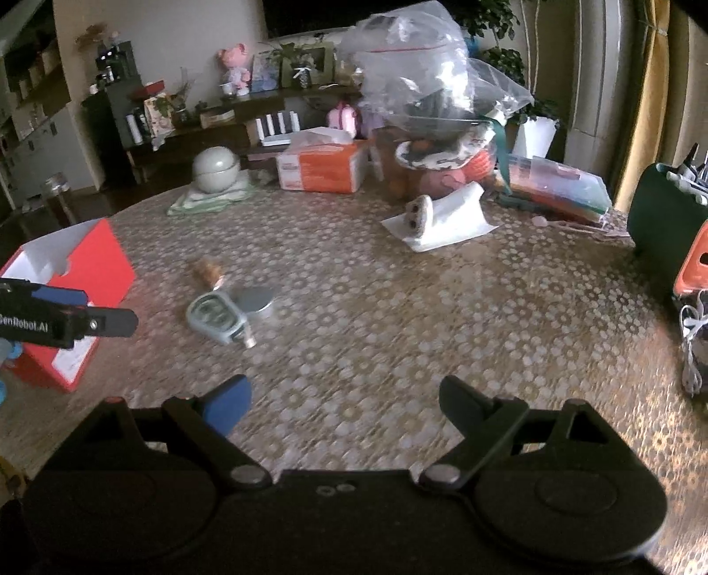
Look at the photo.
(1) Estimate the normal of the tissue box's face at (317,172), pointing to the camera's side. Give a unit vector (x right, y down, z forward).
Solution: (-0.31, 0.63, -0.71)
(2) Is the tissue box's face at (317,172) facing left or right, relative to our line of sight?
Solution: left
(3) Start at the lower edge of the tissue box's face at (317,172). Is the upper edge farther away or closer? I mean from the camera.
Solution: closer
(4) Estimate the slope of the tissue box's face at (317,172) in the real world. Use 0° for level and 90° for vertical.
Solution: 87°
